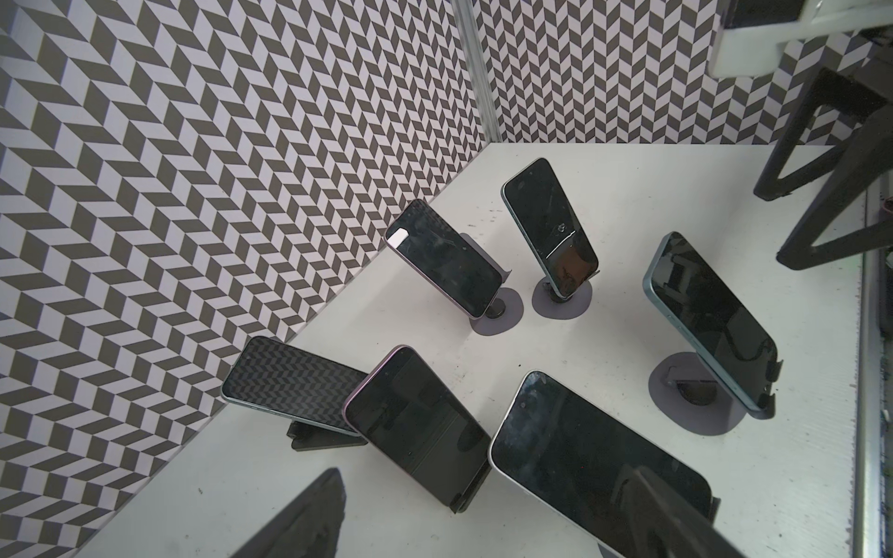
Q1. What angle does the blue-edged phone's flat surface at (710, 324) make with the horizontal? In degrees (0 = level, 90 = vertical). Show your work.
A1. Normal (right, down, forward): (0.25, -0.31, -0.91)
Up: (-0.35, -0.70, -0.63)
Result: 45°.

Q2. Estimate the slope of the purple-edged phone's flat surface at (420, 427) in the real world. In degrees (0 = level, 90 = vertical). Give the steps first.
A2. Normal (right, down, forward): (0.54, 0.00, -0.84)
Up: (-0.35, -0.70, -0.63)
Result: 70°.

